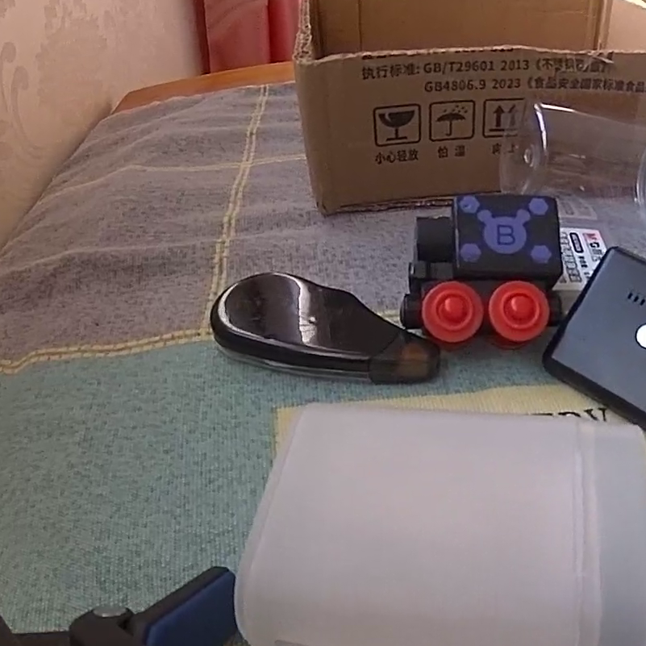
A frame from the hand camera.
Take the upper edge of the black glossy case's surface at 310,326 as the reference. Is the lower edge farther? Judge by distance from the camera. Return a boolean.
False
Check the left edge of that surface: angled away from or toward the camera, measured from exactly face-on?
Away from the camera
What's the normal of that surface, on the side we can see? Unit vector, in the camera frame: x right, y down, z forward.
[-0.10, -0.76, -0.65]
